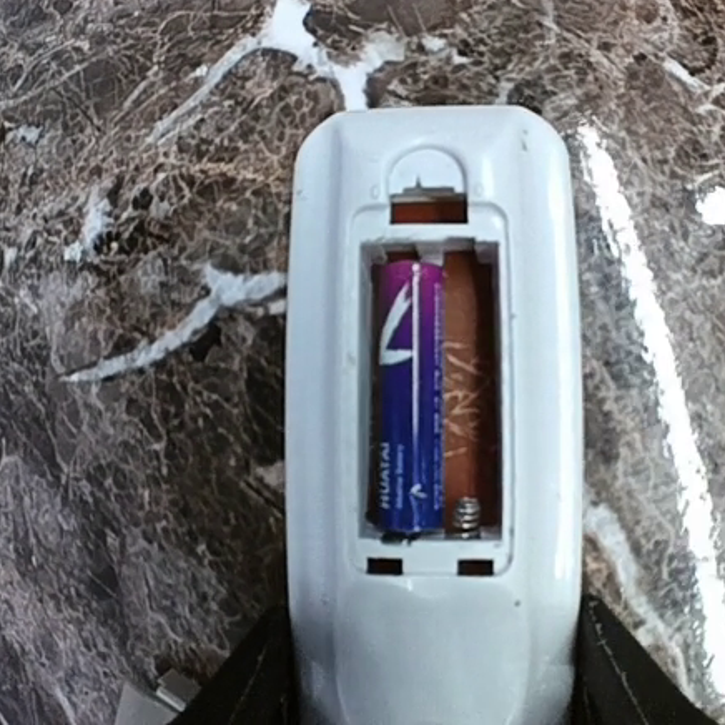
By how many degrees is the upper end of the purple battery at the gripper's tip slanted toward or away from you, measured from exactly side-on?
3 deg away
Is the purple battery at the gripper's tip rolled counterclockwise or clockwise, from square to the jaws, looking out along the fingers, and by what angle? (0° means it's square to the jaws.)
0 deg
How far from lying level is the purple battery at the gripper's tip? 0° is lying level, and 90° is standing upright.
0 deg
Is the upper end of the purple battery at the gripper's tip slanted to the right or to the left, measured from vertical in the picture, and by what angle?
1 deg left
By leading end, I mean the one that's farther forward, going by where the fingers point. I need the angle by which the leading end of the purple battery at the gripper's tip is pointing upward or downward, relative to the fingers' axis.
56 deg up
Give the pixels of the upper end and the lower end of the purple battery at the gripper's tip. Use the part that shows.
(409, 261) and (412, 532)
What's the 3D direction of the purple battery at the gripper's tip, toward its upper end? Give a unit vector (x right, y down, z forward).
(0.00, -0.99, 0.11)
